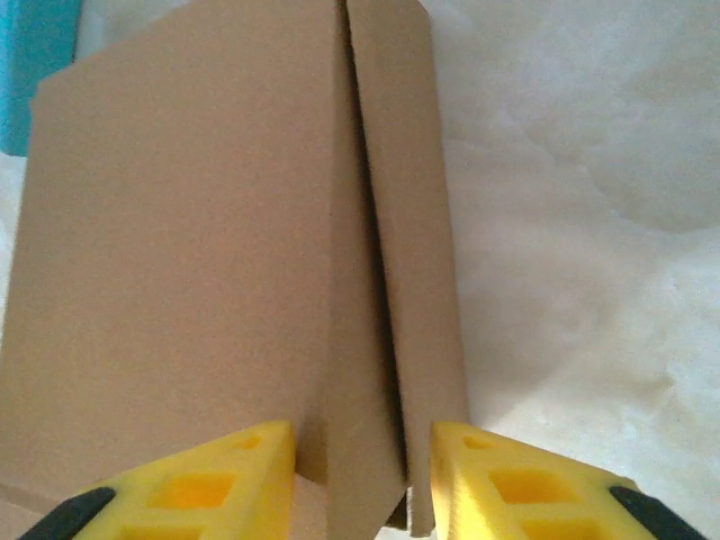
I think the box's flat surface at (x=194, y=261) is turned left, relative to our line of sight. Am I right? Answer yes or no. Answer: yes
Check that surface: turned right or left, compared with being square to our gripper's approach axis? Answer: left
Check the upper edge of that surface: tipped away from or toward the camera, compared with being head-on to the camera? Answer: away from the camera
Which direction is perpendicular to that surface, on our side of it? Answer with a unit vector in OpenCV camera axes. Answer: x=-0.51, y=-0.09, z=-0.86
